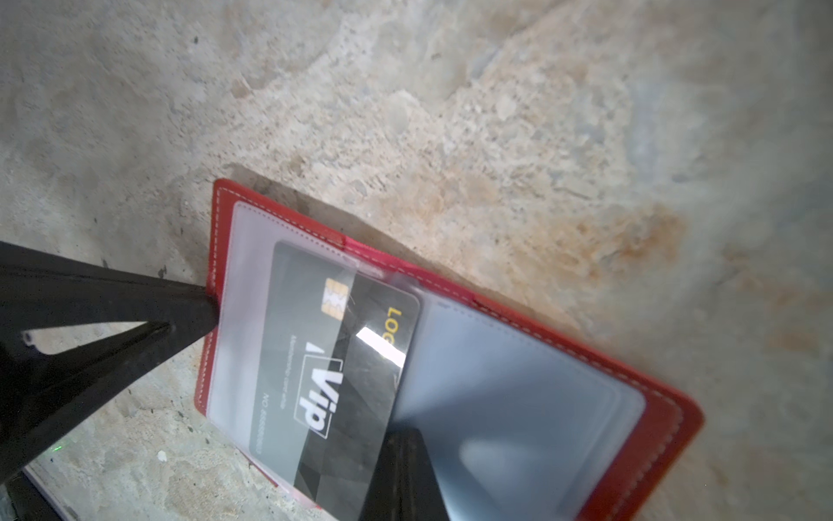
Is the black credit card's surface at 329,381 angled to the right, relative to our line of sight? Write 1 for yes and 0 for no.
0
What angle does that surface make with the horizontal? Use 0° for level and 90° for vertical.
3 deg
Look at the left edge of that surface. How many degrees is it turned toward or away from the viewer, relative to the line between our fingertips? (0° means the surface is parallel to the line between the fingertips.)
away from the viewer by 23 deg
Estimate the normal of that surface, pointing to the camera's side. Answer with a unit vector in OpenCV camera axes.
(-0.33, 0.07, -0.94)
